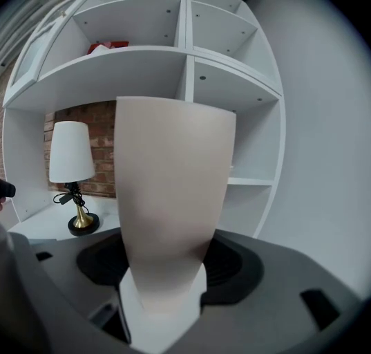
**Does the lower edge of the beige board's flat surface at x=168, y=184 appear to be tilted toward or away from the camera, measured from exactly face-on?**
away

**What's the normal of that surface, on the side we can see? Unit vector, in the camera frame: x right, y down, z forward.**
[0.24, 0.24, -0.94]

